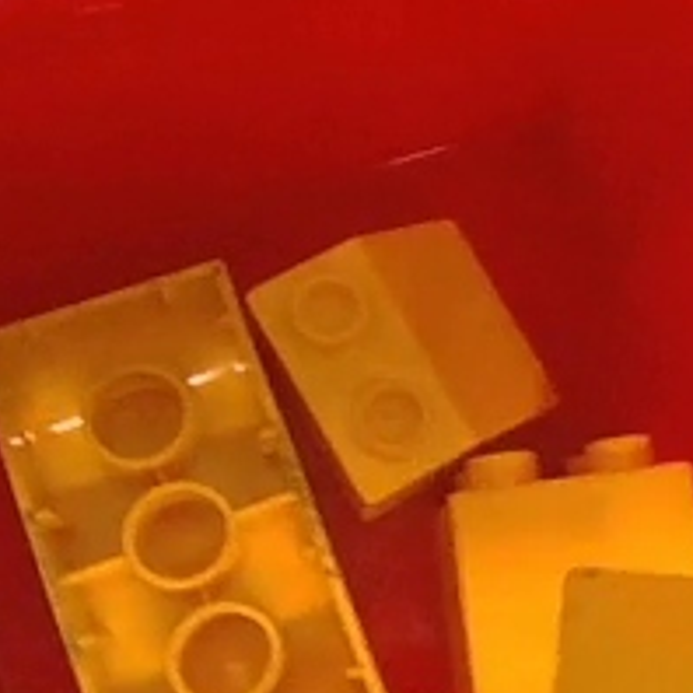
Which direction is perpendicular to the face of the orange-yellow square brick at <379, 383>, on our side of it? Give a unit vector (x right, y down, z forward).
(-0.06, -0.13, -0.99)

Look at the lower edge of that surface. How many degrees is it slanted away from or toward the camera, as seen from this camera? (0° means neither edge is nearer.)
Toward by 6 degrees.

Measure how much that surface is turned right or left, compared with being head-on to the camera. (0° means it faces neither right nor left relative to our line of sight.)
Left by 2 degrees.

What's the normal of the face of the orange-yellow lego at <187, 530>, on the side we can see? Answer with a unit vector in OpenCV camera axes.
(0.04, -0.19, -0.98)

